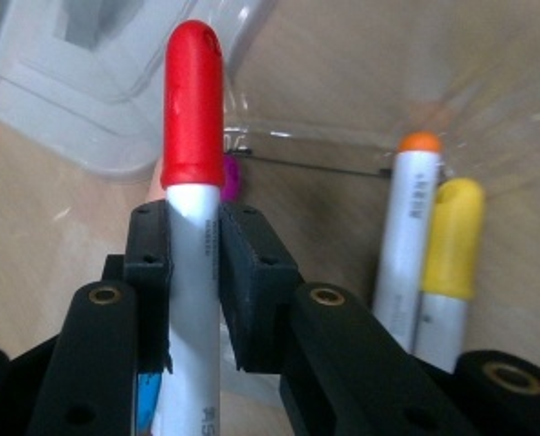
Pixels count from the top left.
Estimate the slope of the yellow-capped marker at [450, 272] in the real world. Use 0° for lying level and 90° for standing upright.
1 deg.
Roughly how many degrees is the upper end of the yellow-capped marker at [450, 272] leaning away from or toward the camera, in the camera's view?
4 deg away.
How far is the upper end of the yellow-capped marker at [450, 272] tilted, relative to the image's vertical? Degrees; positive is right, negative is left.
9
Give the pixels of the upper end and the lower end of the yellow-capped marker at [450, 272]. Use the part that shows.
[464, 178] and [435, 367]
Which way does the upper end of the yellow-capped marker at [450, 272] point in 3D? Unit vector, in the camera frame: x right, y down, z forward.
(0.18, -0.98, 0.13)
